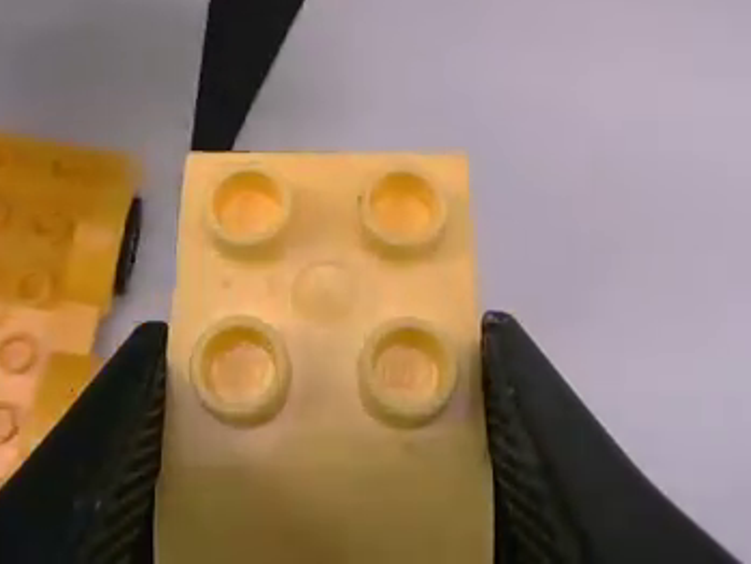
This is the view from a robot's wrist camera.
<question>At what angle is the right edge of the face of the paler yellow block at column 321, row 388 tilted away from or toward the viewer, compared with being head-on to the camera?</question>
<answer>1 degree away.</answer>
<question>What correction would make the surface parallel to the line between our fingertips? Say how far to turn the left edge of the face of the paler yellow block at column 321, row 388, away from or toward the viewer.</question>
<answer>Turn it 1 degree away from the viewer.</answer>
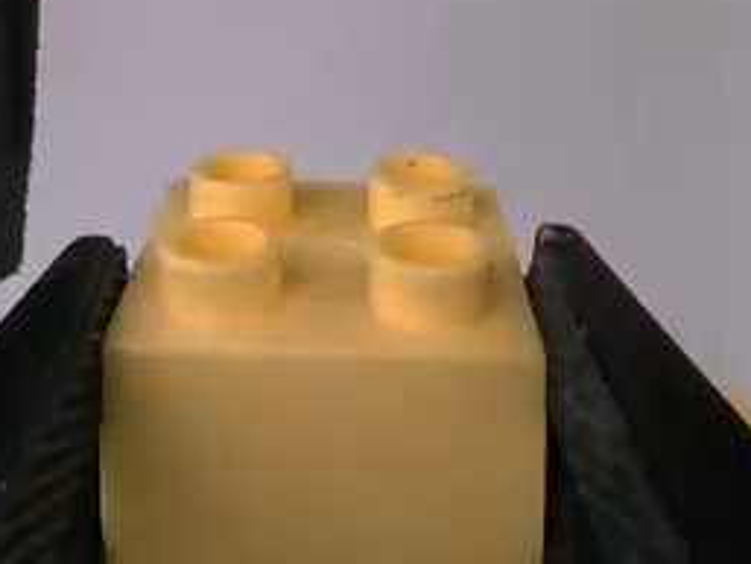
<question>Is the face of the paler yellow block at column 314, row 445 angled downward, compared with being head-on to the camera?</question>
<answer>Yes.</answer>
